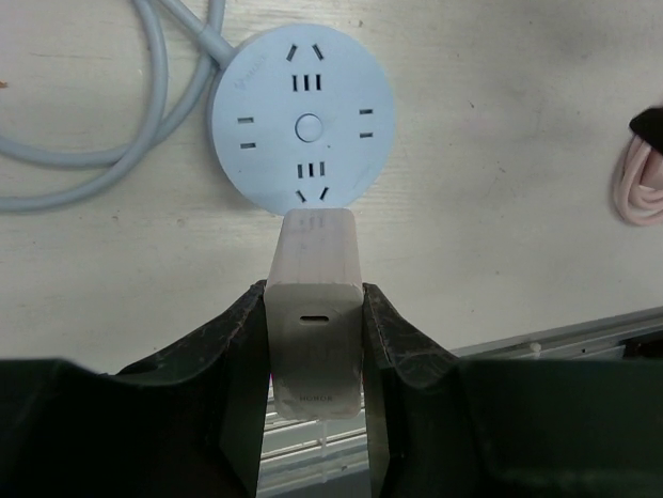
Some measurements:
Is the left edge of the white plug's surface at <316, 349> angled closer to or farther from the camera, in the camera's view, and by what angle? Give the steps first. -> Normal (right, down, forward): (-0.01, 0.36, -0.93)
Result: 3° farther from the camera.
